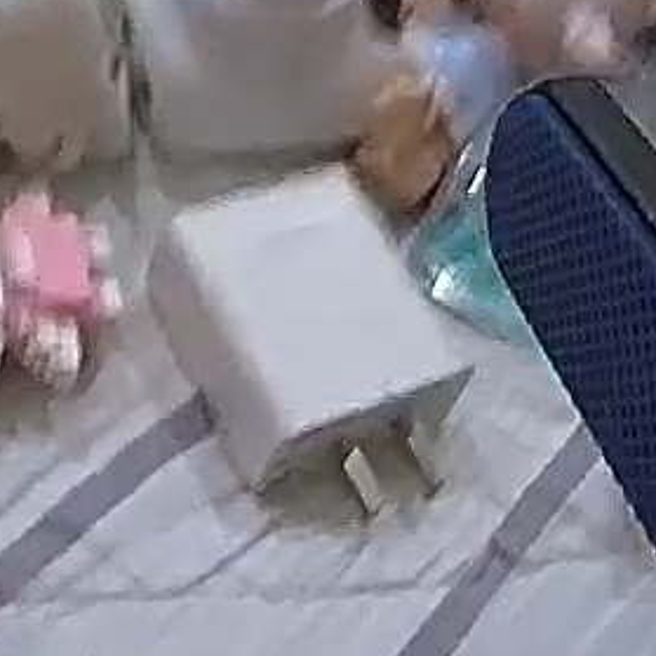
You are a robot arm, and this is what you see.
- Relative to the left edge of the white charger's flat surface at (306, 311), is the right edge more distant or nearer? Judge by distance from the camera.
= more distant
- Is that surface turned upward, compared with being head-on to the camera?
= yes
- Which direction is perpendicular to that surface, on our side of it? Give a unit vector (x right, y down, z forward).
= x=0.24, y=-0.55, z=-0.80
